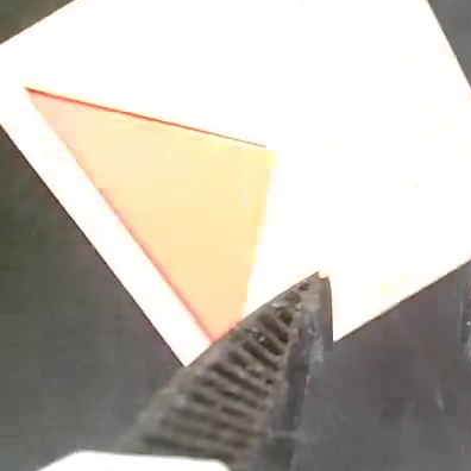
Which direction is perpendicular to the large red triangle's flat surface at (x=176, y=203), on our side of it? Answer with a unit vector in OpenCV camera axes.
x=-0.10, y=0.19, z=-0.98

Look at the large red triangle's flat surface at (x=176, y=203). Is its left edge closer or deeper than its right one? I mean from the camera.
Deeper.

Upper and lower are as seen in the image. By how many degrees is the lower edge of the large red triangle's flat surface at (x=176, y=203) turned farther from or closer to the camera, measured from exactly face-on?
8° farther.

